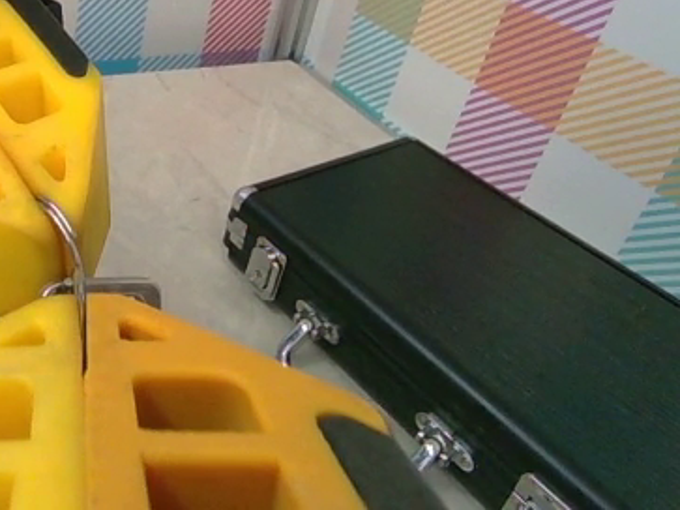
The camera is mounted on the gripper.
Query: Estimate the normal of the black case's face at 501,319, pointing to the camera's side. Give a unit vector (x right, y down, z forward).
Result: (0.27, -0.76, -0.59)
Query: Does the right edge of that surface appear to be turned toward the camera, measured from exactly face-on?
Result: no
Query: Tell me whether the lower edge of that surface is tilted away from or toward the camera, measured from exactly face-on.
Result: toward the camera
